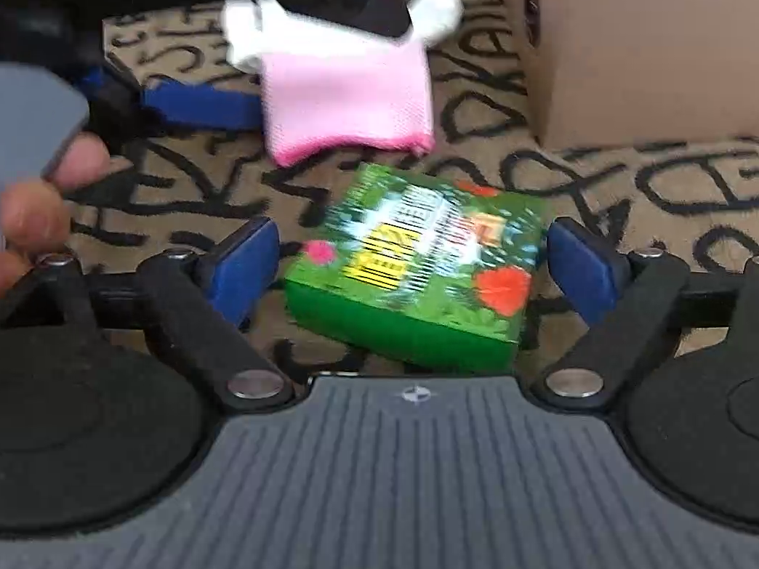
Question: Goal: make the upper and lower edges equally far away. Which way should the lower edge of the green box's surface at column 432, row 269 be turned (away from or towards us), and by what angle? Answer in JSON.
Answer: {"turn": "away", "degrees": 38}

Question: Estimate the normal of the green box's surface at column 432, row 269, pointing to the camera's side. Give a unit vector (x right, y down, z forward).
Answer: (-0.06, -0.60, -0.80)

